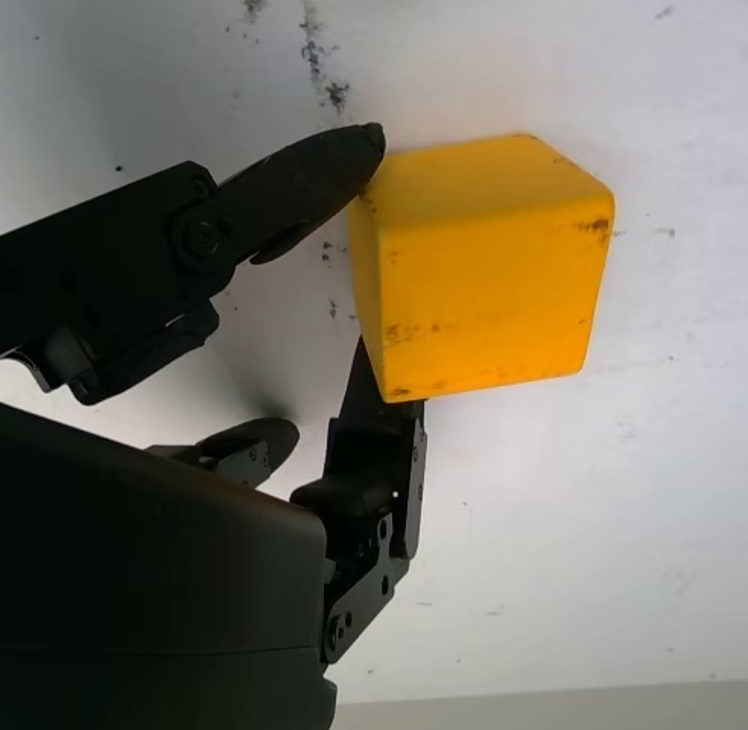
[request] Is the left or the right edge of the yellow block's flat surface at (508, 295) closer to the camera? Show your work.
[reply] Normal (right, down, forward): [0.30, 0.60, -0.74]
Result: The left edge.
